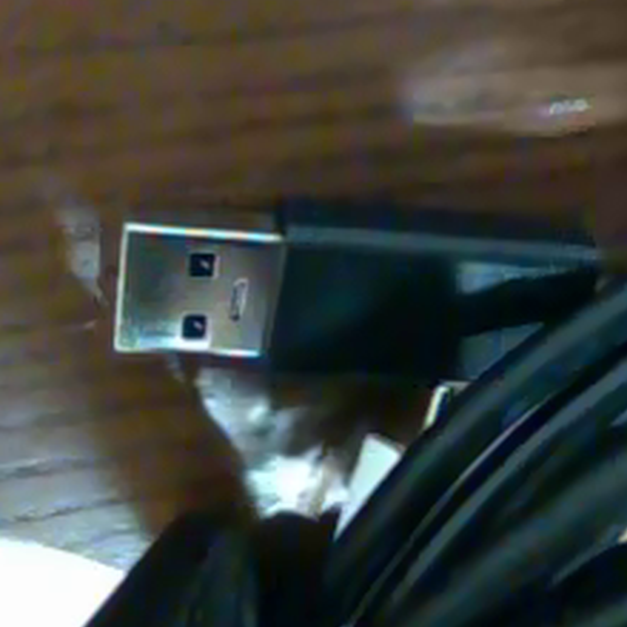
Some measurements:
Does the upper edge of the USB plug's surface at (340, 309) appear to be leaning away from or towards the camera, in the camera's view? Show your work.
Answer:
Normal (right, down, forward): (0.07, 0.54, -0.84)
Result: towards the camera
